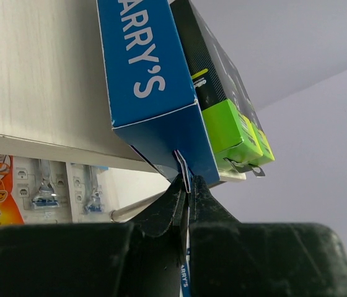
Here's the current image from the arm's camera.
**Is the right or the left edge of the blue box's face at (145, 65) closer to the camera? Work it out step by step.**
Normal (right, down, forward): x=-0.26, y=-0.34, z=-0.91
Result: right

